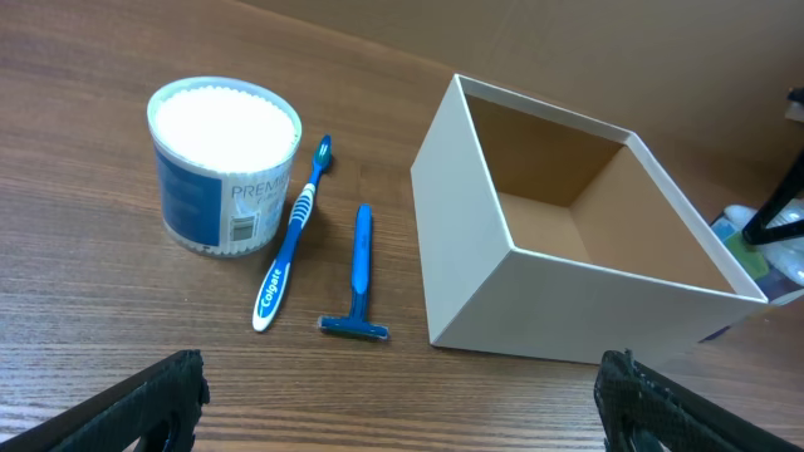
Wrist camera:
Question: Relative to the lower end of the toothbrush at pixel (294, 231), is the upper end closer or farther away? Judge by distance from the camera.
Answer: Farther away.

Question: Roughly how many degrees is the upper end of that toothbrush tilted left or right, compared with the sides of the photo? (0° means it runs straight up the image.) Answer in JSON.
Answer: {"direction": "right", "degrees": 21}

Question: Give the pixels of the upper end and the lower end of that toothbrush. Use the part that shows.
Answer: (331, 136) and (256, 330)

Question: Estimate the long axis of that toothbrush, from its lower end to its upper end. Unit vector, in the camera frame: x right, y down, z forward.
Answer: x=0.08, y=-0.70, z=0.71

